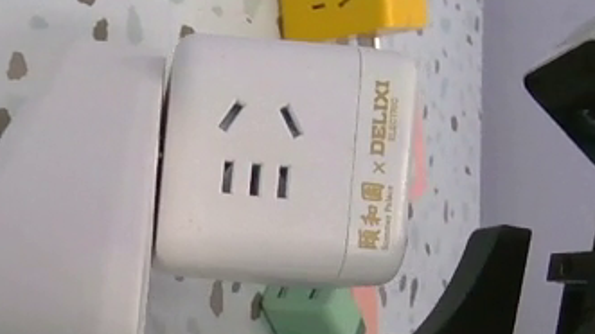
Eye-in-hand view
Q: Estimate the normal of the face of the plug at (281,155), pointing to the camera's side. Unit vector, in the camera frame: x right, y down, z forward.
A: (0.25, -0.19, -0.95)
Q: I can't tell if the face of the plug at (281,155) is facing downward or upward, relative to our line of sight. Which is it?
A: Upward.
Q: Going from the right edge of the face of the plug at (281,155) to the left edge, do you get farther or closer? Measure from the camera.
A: Closer.
